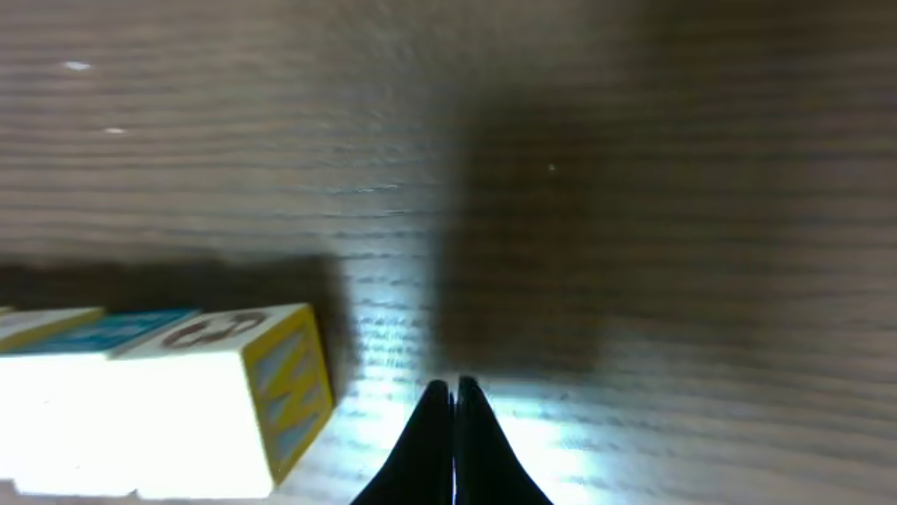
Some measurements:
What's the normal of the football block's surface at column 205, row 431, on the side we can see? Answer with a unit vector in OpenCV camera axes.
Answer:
(-0.13, 0.18, -0.97)
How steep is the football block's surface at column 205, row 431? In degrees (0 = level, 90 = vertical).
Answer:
3 degrees
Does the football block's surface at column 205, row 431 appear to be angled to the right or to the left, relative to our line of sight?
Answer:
left
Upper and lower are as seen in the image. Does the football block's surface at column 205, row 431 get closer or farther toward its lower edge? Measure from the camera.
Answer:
farther
